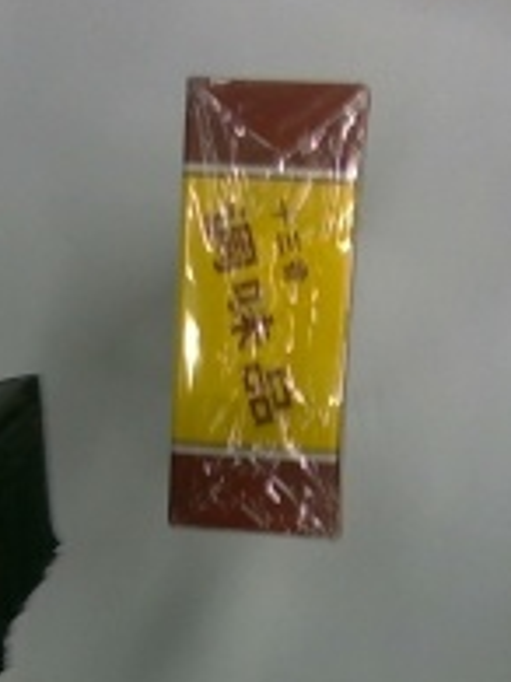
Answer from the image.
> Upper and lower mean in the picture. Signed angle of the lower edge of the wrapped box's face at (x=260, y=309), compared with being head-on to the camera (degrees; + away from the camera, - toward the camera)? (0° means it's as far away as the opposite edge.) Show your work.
Normal (right, down, forward): (-0.09, 0.04, -0.99)
Result: 0
